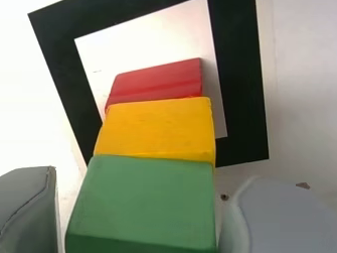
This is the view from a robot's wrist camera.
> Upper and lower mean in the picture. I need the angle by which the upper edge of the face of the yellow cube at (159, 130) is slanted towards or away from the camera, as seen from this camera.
60° away from the camera
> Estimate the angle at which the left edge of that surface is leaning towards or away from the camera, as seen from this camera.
6° away from the camera
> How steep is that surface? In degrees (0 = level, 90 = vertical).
88°
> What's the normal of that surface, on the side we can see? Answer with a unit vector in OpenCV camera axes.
x=-0.04, y=-0.87, z=-0.50
